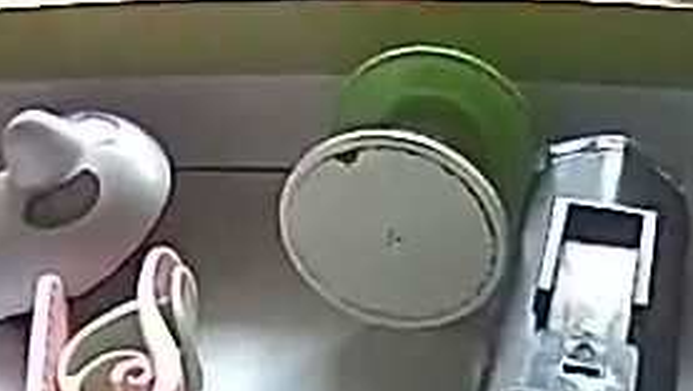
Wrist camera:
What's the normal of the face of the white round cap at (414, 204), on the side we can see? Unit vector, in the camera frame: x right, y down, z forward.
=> x=-0.26, y=0.51, z=-0.82
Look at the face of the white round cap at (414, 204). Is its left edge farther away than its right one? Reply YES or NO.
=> YES
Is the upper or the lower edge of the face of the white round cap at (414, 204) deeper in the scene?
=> the lower edge
